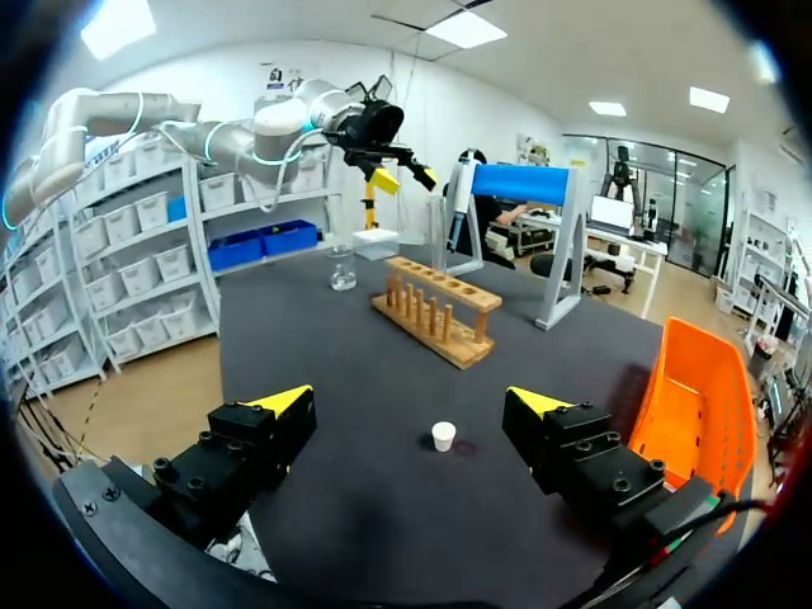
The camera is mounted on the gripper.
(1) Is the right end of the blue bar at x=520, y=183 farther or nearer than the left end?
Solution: Nearer
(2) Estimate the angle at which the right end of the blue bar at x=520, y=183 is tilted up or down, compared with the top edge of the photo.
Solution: Down by 6°
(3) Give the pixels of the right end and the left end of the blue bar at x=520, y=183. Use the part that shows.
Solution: x=568, y=190 and x=472, y=179
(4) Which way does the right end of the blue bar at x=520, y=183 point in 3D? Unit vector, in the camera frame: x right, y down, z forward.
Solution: x=0.56, y=0.36, z=-0.74
